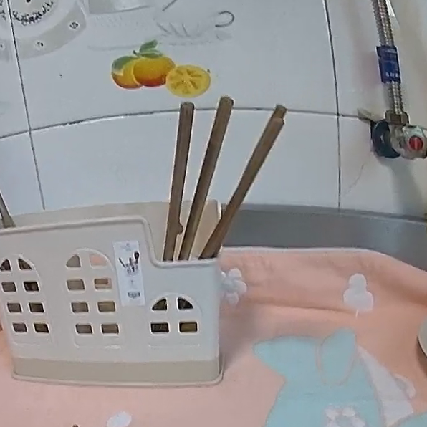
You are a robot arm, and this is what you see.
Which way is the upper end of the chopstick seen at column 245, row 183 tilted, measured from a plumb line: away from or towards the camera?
Towards the camera.
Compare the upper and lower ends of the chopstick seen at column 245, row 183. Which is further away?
The lower end.
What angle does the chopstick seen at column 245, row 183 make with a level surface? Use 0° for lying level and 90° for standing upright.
57 degrees.
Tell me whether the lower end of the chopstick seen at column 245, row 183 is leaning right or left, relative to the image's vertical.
Left.
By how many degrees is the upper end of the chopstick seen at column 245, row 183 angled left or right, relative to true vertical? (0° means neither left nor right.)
26 degrees right.
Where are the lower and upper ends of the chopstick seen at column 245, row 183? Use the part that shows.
column 205, row 261 and column 284, row 106
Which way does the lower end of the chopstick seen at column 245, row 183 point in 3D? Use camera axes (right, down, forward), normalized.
(-0.36, 0.76, 0.54)
